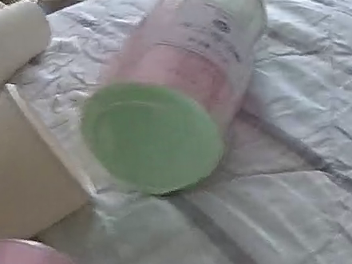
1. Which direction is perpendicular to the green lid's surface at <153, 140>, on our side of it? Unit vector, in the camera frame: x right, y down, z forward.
(-0.23, 0.60, -0.77)
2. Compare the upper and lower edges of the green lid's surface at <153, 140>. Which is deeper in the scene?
the lower edge
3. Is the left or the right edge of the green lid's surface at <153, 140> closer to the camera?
the right edge
